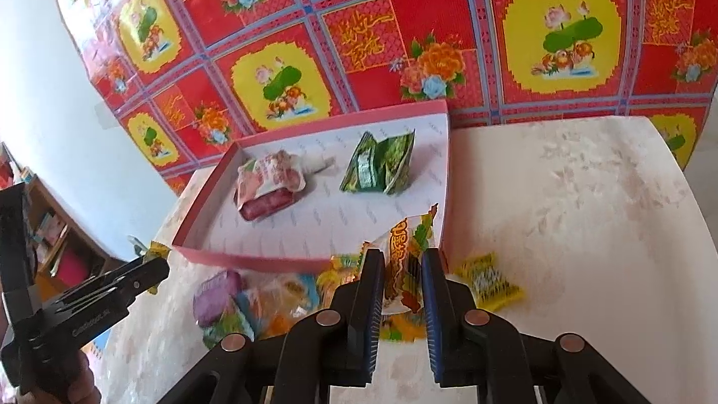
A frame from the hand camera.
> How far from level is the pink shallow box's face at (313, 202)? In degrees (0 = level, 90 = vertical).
1°
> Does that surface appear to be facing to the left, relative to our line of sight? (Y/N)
Y
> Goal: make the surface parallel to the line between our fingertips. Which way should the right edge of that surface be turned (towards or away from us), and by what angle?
turn it away from us by 15°
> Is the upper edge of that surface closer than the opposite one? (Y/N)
N
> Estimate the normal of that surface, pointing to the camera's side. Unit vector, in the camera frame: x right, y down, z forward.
(-0.36, -0.61, -0.70)
